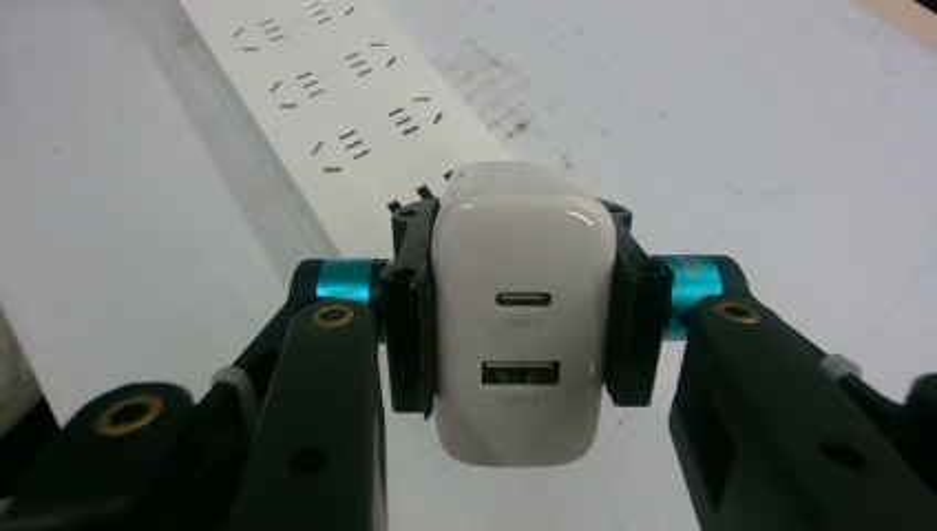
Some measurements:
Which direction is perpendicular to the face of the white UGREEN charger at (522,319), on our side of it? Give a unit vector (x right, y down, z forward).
[0.00, 0.27, -0.96]
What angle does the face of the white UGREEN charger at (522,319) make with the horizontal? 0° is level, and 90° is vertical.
41 degrees
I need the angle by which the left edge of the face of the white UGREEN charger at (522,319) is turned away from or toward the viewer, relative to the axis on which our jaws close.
0 degrees
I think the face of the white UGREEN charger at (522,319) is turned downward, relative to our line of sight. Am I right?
Yes
